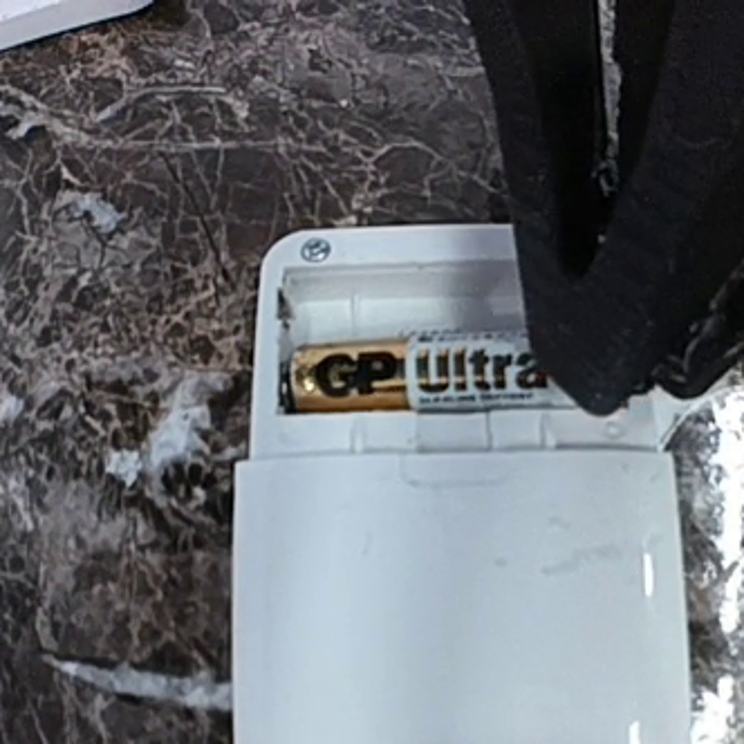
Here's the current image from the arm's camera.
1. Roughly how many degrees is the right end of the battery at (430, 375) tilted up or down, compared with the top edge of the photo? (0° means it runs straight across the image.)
2° up
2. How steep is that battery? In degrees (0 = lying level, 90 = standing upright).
3°
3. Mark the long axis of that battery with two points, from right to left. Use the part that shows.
(572, 371) and (289, 382)
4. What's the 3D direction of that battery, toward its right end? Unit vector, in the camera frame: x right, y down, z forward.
(0.99, -0.05, -0.14)
